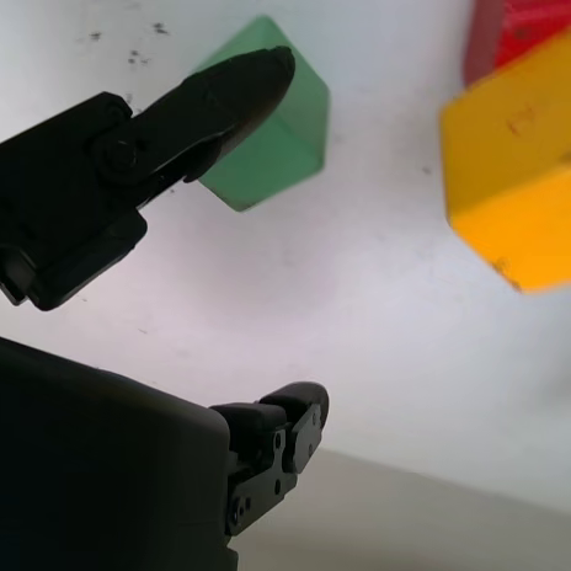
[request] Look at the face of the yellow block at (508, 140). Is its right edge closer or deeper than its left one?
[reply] closer
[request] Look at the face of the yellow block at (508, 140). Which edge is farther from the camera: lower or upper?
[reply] upper
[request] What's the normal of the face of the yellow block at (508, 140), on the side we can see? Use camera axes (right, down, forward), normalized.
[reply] x=-0.70, y=-0.42, z=-0.58
